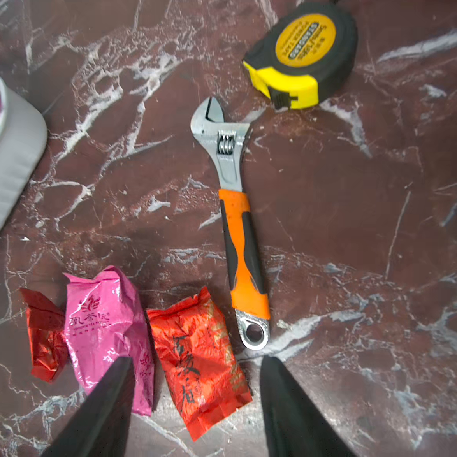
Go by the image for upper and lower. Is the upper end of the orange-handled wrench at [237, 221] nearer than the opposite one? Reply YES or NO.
NO
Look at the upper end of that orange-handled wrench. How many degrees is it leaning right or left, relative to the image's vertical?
left by 9°
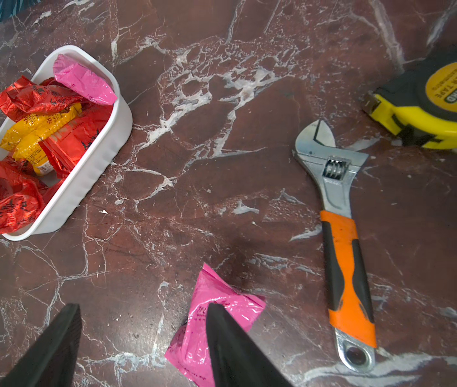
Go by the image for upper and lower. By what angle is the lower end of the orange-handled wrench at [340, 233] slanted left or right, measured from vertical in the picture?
right by 8°
